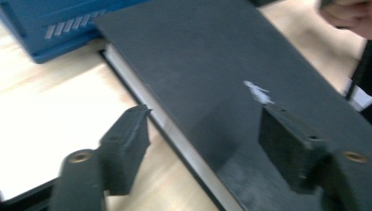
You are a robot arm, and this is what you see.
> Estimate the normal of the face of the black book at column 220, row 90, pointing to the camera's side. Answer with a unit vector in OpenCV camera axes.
[0.30, -0.41, -0.86]
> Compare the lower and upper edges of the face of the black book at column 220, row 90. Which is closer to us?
The lower edge
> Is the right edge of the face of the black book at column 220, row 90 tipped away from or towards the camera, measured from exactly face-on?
Away from the camera
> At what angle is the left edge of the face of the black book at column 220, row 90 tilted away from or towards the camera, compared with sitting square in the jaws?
18° towards the camera
